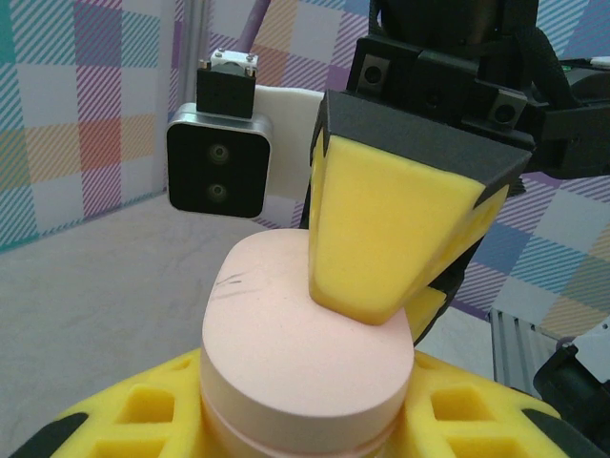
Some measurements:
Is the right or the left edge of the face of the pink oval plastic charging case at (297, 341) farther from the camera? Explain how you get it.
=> Normal (right, down, forward): (0.12, -0.86, -0.49)
Result: The right edge
